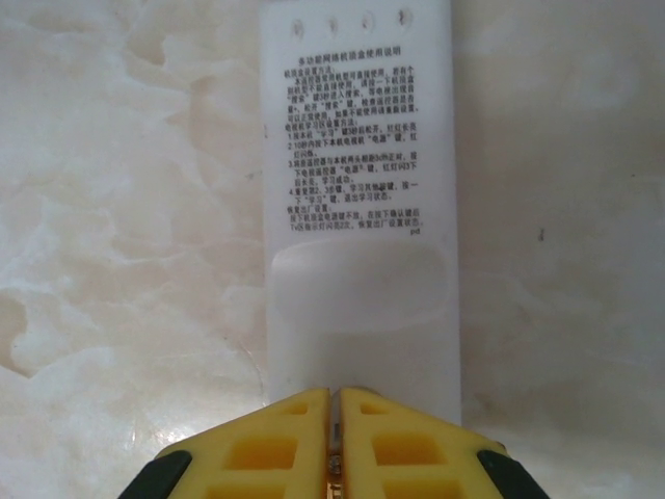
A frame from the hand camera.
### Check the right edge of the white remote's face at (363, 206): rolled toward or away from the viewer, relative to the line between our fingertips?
toward

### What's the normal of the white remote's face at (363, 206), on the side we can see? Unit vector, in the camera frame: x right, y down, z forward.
x=-0.18, y=-0.02, z=-0.98

